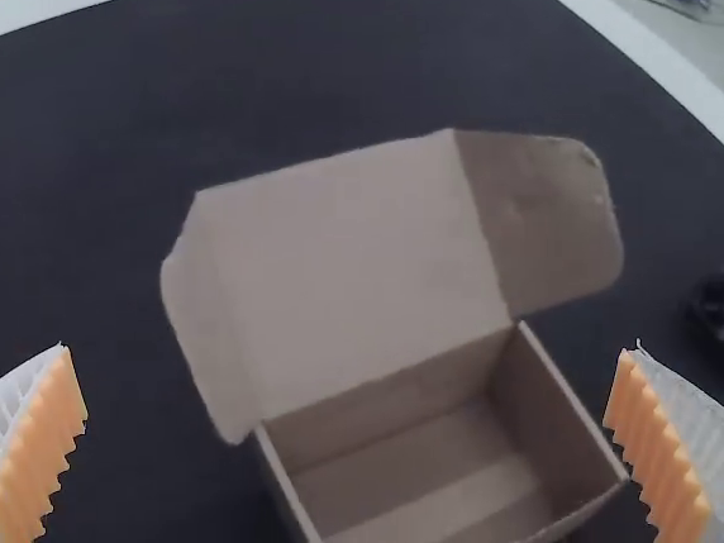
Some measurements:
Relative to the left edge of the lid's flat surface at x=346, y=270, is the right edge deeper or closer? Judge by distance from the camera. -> Deeper
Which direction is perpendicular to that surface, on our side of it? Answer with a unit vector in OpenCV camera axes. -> x=0.34, y=-0.05, z=-0.94
